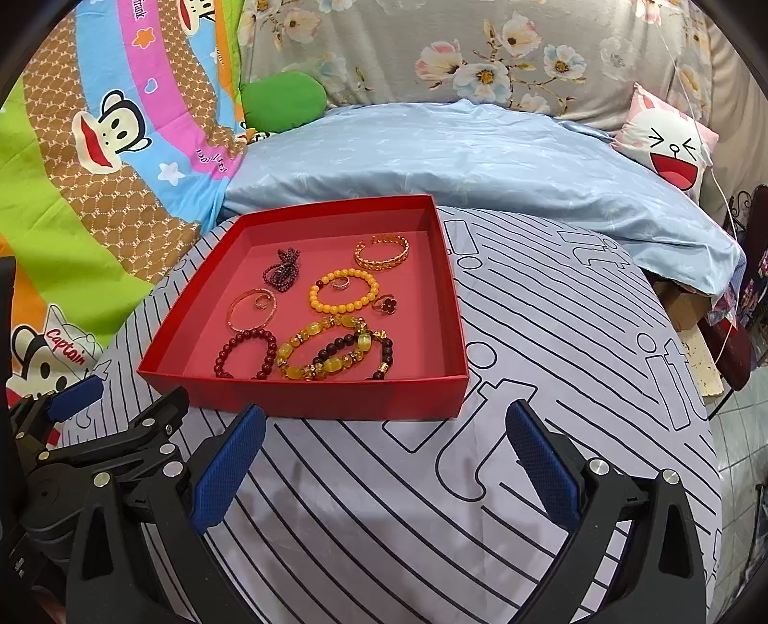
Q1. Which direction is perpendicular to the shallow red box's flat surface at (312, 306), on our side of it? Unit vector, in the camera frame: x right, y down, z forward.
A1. x=-0.09, y=-0.70, z=-0.71

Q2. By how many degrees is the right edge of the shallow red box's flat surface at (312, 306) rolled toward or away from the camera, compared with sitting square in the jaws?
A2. Toward by 5°

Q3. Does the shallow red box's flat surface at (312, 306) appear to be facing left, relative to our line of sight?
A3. Yes

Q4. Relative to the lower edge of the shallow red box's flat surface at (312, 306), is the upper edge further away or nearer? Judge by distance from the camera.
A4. Further away

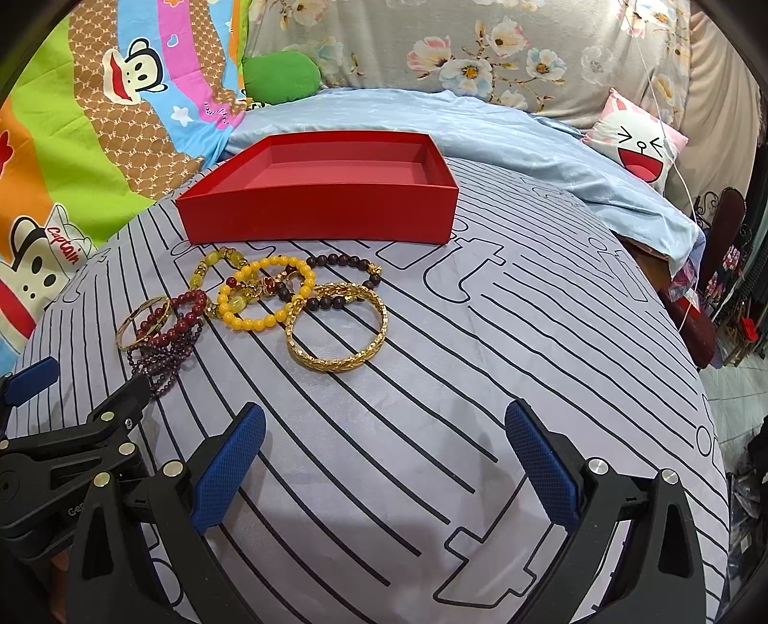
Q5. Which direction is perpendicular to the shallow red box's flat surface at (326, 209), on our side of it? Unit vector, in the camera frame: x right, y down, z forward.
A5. x=-0.03, y=0.74, z=-0.67

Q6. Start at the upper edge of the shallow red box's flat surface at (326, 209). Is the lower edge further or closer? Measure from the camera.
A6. Further

